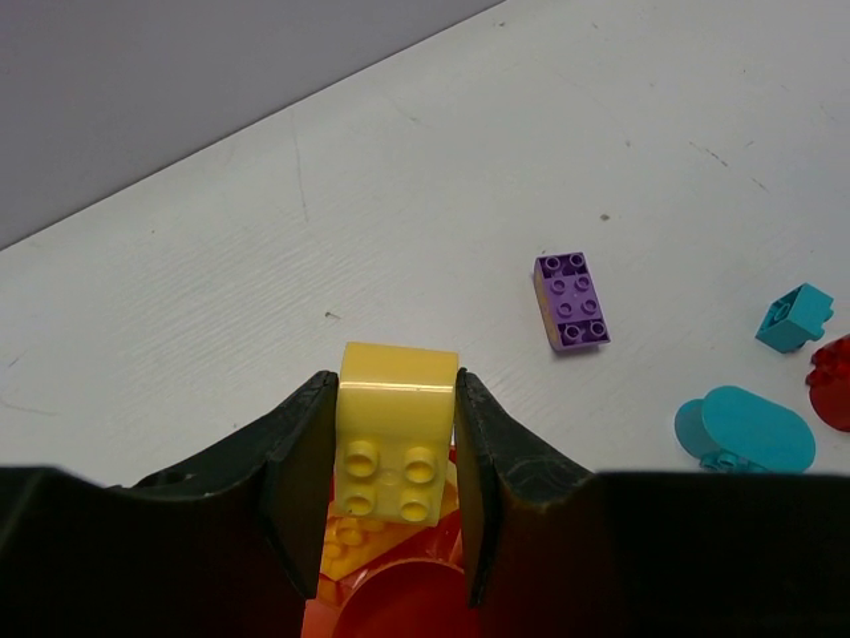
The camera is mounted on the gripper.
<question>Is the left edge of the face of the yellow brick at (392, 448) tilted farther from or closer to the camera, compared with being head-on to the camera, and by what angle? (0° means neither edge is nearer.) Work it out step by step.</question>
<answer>Normal (right, down, forward): x=0.01, y=0.38, z=-0.93
Result: 3° farther from the camera</answer>
